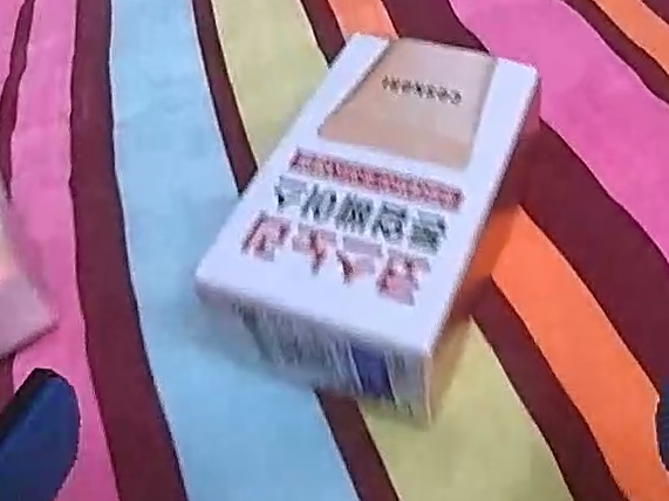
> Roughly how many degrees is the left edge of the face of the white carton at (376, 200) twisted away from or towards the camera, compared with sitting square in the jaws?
Away by 5 degrees
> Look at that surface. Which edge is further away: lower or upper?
Upper
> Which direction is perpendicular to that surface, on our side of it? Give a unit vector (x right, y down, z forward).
[-0.12, -0.58, -0.80]
